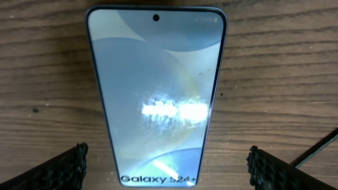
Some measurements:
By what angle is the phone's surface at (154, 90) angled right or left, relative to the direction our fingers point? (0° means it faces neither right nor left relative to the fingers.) 0°
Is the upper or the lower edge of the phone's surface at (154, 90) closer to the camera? The upper edge
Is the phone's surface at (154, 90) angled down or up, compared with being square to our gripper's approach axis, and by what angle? Down by 6°
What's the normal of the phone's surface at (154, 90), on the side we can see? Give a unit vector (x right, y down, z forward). x=0.00, y=0.52, z=-0.85
